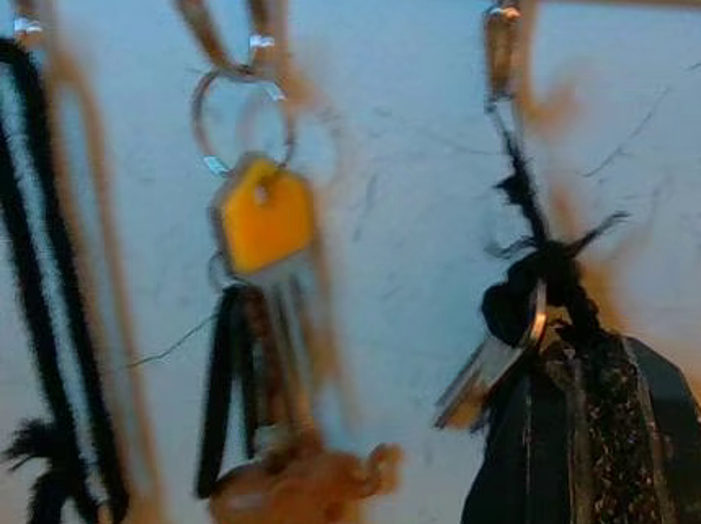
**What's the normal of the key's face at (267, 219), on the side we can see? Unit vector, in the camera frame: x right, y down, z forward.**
x=0.73, y=0.08, z=-0.68

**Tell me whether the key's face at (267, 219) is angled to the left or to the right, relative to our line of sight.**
To the right.

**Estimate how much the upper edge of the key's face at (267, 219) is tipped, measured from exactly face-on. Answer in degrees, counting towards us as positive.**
3

